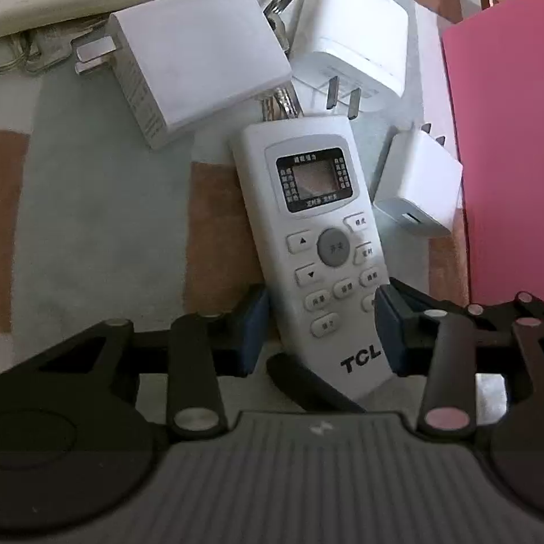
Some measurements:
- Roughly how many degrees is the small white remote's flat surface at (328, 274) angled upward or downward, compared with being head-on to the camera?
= 0 degrees.
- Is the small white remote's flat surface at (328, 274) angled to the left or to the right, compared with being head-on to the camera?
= Right.
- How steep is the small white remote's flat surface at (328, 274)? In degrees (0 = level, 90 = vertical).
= 3 degrees.
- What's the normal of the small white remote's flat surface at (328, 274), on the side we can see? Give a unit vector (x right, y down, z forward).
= (0.43, 0.00, -0.90)
